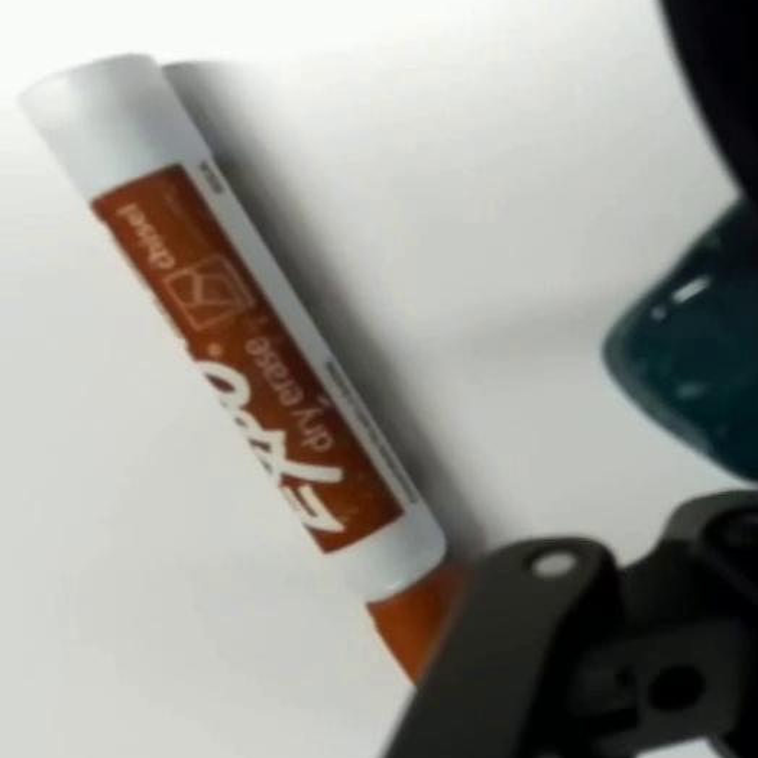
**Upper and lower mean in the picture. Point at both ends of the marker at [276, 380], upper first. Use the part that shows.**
[68, 70] and [458, 651]

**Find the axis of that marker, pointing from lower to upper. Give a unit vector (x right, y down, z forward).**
x=-0.49, y=-0.85, z=-0.18

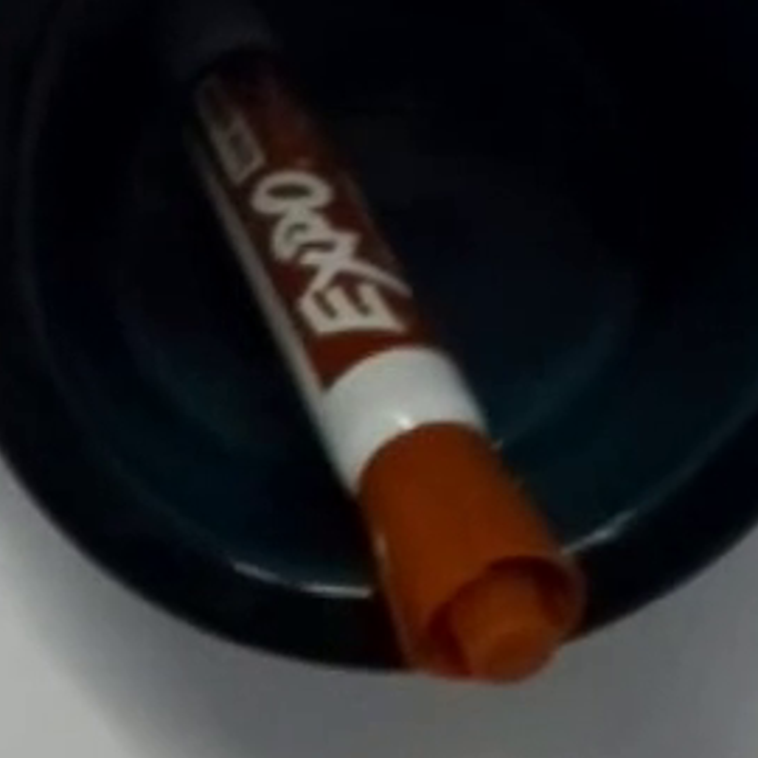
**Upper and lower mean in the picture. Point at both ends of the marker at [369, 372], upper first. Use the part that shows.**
[219, 64] and [520, 680]

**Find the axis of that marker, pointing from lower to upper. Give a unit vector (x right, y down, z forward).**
x=-0.32, y=-0.66, z=0.68

